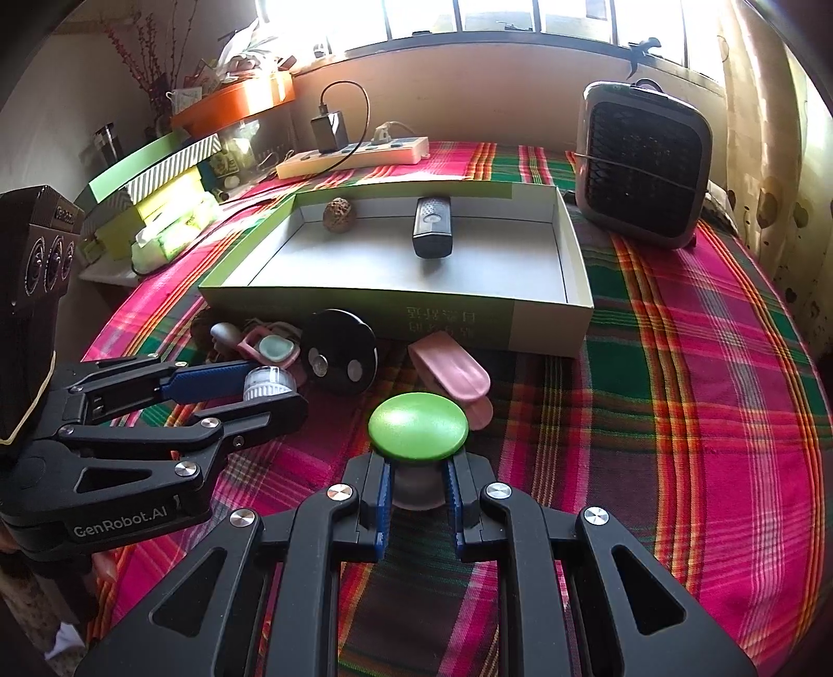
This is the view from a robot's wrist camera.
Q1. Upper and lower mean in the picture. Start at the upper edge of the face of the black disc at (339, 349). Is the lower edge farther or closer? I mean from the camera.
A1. farther

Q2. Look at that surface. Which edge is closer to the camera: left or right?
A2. right

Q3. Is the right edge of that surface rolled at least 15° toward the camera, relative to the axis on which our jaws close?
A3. yes

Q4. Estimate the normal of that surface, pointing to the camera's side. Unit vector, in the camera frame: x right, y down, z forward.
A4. [-0.39, 0.09, -0.92]

